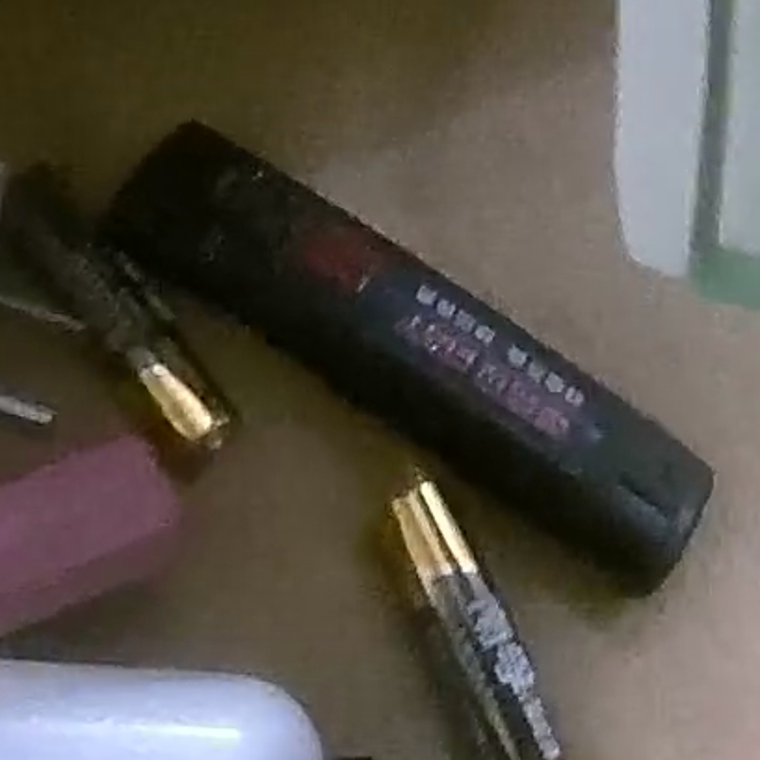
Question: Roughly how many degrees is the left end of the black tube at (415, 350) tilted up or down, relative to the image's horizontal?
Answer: Up by 34°

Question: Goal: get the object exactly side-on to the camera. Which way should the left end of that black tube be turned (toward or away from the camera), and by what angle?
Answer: Turn it away from the camera by 1°

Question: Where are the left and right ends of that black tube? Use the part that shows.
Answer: (130, 167) and (688, 548)

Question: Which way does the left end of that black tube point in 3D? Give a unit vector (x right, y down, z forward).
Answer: x=-0.83, y=-0.56, z=0.00

